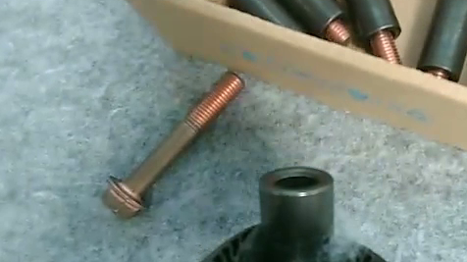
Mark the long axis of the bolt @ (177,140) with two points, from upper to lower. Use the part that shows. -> (239,76) and (110,210)
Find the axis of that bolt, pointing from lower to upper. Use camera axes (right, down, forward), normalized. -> x=0.67, y=-0.74, z=0.08
